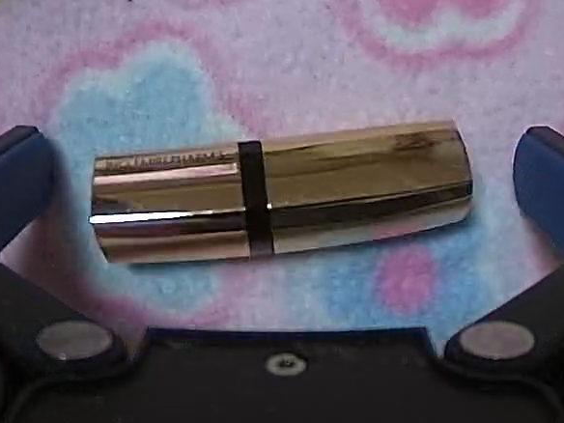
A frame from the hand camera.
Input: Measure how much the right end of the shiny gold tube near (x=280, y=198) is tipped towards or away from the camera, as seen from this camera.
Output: 4° away
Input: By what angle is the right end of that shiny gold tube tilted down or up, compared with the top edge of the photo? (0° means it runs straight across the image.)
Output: 8° up
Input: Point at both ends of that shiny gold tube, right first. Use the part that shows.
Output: (x=469, y=166) and (x=90, y=218)
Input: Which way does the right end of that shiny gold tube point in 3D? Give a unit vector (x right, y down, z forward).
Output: x=0.99, y=-0.14, z=0.06
